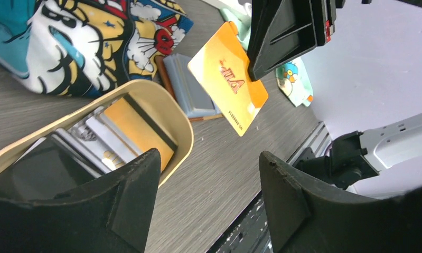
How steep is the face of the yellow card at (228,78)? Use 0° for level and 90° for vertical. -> 28°.
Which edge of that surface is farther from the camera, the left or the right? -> Right.
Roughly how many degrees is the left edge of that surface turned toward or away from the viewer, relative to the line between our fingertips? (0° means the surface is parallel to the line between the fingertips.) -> Toward by 39°.
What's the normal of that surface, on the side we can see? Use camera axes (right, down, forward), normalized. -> (0.62, 0.15, -0.77)
